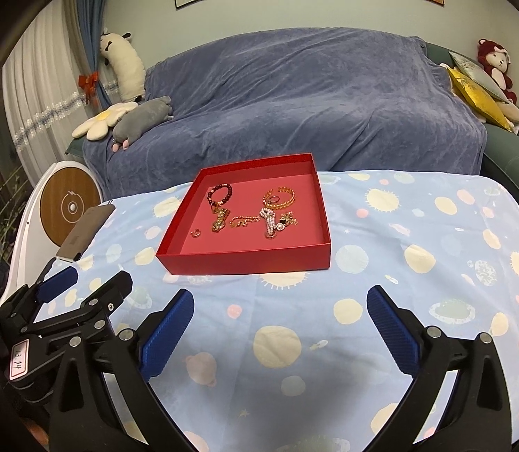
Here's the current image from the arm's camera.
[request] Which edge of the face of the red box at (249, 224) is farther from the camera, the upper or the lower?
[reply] upper
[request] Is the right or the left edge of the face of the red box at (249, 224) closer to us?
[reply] right
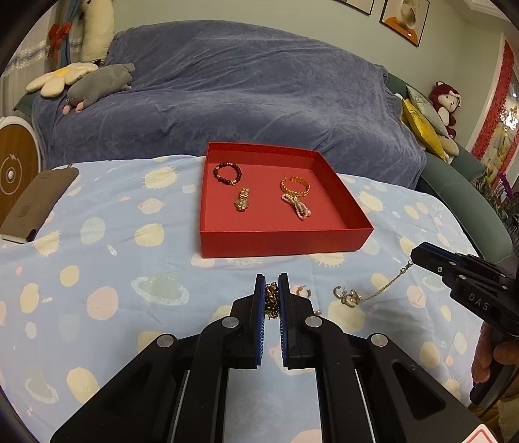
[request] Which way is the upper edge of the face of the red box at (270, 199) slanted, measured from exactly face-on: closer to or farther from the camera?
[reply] farther
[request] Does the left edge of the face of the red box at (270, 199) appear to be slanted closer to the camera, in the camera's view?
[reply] yes
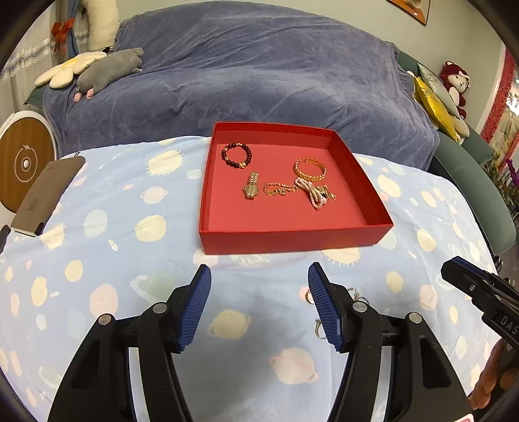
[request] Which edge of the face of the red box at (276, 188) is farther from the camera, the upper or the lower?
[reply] upper
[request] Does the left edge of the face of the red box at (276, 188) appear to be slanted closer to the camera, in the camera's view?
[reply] yes
